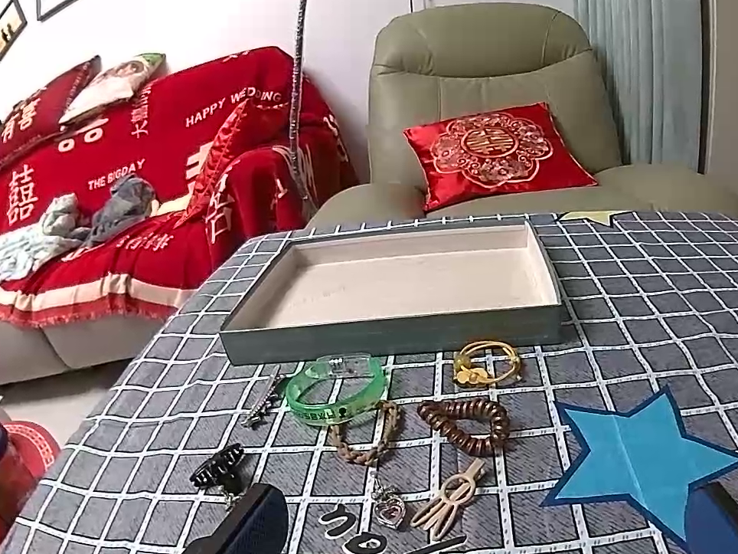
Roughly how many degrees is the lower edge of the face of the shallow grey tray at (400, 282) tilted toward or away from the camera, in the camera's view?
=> 65° toward
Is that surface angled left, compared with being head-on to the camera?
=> Yes
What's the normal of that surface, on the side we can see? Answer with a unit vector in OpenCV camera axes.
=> (-0.17, -0.90, -0.40)
